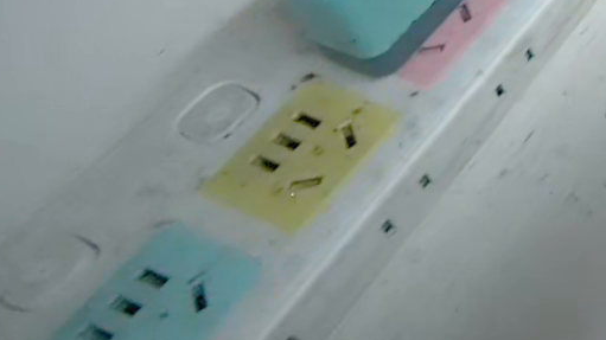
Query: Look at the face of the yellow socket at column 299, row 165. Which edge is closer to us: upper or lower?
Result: Lower.
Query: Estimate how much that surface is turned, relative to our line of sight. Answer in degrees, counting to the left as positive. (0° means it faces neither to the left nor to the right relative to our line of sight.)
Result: 25
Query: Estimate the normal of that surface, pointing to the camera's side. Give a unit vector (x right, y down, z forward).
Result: x=-0.38, y=-0.43, z=-0.82
